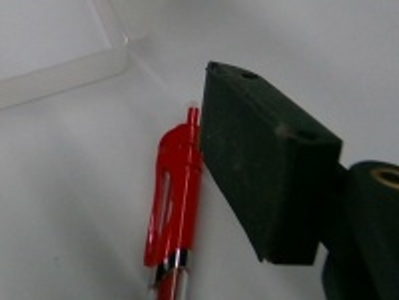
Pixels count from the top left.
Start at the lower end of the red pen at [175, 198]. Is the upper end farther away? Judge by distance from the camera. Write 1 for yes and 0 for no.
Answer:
1
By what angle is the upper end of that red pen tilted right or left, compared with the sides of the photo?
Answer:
7° right.
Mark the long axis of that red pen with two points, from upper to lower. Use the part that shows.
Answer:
[187, 106] and [161, 299]
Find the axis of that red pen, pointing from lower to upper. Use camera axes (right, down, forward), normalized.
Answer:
[0.12, -0.91, 0.40]
